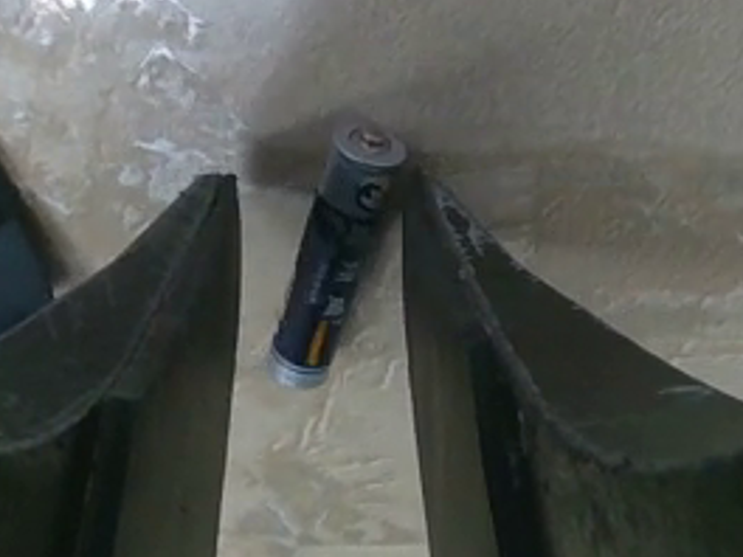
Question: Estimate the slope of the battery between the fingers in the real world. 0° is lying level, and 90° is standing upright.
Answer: 4 deg

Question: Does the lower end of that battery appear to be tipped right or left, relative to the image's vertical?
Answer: left

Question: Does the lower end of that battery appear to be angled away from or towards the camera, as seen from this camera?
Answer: away

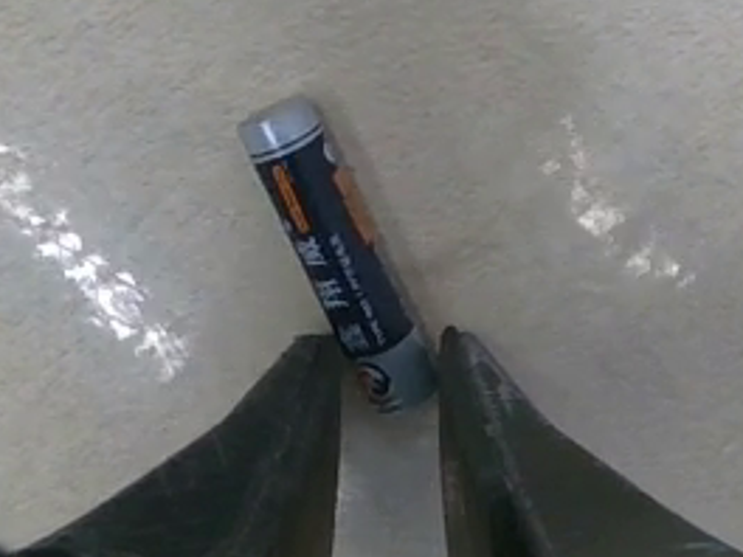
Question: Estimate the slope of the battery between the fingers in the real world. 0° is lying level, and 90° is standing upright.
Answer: 3 deg

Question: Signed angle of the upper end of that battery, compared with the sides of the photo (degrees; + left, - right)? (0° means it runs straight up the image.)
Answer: 24

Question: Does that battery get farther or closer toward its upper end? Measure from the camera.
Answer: closer

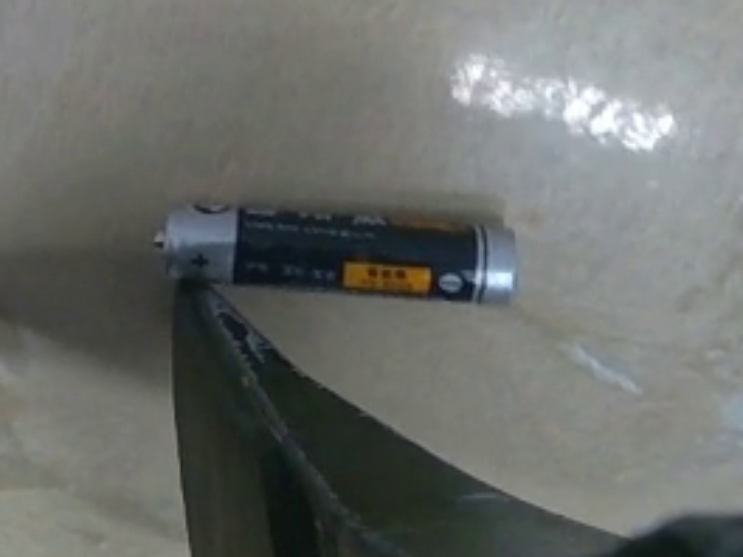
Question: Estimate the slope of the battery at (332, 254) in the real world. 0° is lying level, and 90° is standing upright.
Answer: 3 deg

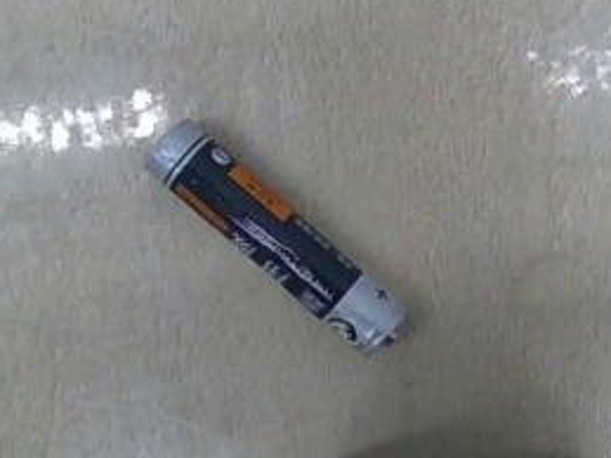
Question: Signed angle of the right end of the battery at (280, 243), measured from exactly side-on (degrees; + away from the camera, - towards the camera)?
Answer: -2

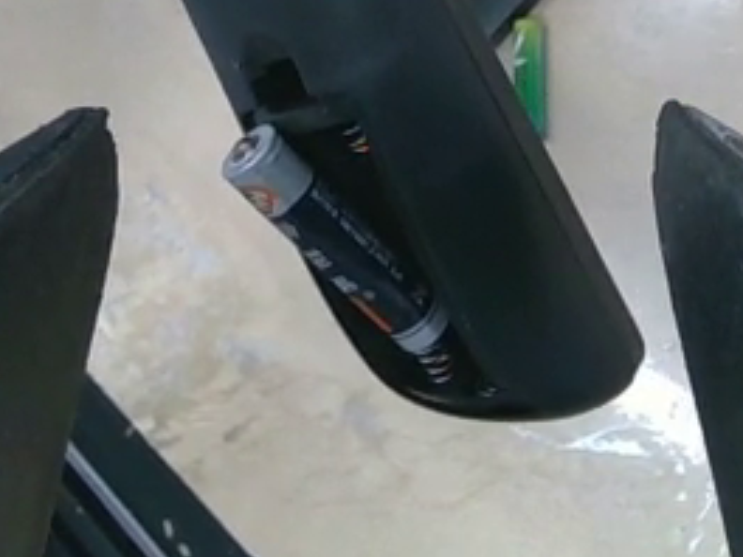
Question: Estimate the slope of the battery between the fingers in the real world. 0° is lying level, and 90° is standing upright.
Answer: 43 deg

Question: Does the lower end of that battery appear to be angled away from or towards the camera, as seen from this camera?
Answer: away

